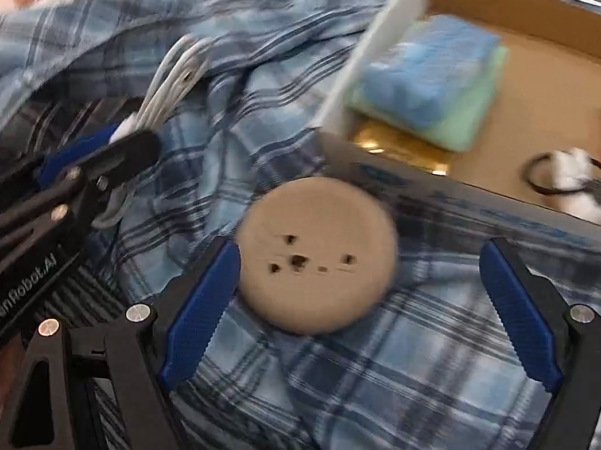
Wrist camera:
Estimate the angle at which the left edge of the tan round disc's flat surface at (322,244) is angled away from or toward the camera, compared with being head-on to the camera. 9 degrees away from the camera
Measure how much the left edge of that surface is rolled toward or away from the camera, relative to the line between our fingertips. 3 degrees away from the camera
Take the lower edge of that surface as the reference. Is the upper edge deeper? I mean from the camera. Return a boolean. True
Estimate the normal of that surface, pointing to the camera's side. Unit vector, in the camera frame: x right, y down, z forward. x=-0.19, y=-0.41, z=-0.89
